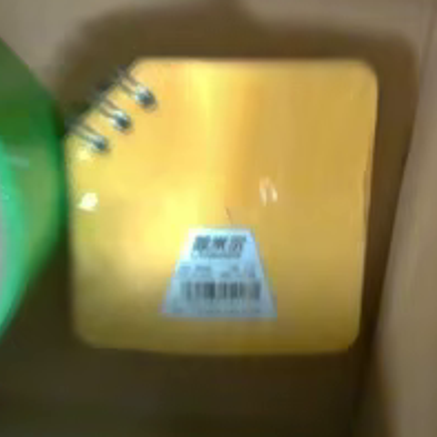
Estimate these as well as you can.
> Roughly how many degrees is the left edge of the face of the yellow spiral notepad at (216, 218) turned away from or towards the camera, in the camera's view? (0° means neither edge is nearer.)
0 degrees
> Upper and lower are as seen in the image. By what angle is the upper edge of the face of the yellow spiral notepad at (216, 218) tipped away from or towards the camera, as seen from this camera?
18 degrees towards
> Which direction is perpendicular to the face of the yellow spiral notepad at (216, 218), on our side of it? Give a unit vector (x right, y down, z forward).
x=0.00, y=0.30, z=-0.95
